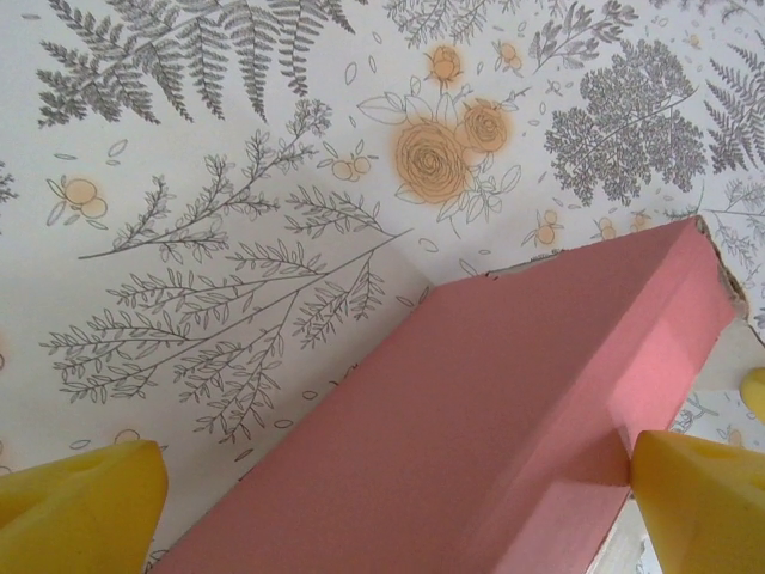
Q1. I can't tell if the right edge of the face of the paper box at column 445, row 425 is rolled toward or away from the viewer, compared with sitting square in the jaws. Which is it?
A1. Toward the viewer.

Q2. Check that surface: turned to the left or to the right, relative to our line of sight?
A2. To the left.

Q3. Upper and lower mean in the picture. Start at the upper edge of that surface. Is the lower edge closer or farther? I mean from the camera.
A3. Closer.

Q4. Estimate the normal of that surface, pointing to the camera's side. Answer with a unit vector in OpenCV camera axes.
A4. [-0.61, -0.77, -0.17]

